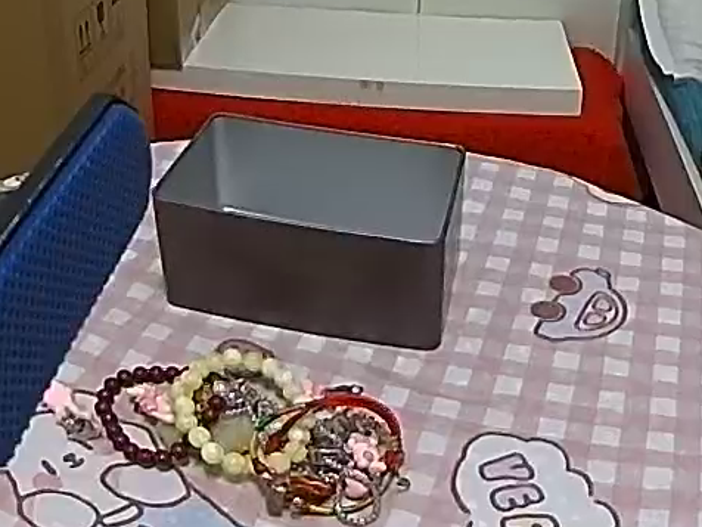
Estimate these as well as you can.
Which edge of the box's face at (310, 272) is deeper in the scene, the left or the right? Left
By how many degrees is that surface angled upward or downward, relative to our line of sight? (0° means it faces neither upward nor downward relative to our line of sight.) 38° down
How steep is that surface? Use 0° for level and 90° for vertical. 90°
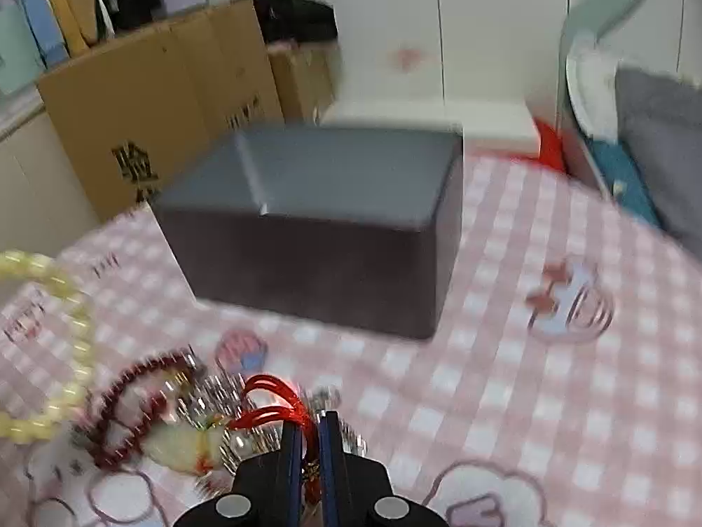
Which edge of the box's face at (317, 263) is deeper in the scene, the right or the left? Left
